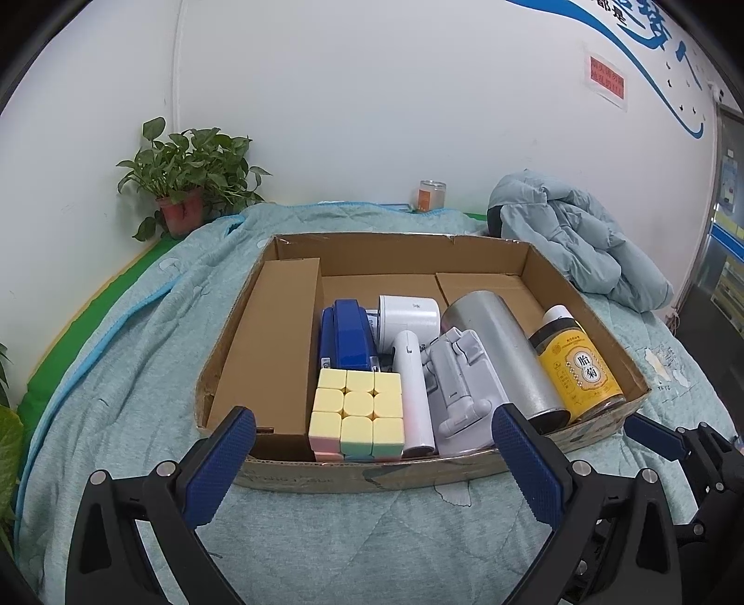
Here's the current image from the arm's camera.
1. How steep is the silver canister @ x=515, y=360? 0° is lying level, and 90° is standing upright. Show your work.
Ends: lower x=554, y=433; upper x=470, y=289
Axis, upper to lower (right, down, forward): (0.13, 0.58, -0.80)
Up: (0.03, -0.82, -0.56)
Result: 1 deg
